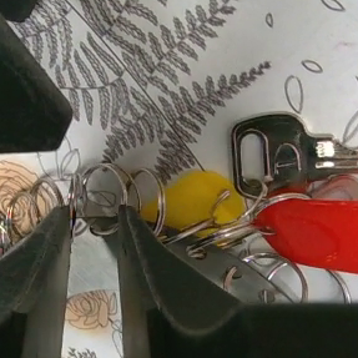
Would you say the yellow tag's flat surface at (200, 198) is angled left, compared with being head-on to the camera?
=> yes
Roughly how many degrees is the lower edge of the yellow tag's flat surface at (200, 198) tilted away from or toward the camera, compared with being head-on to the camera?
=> away by 21 degrees
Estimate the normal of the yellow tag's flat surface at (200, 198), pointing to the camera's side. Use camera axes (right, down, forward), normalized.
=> (-0.31, 0.31, -0.90)
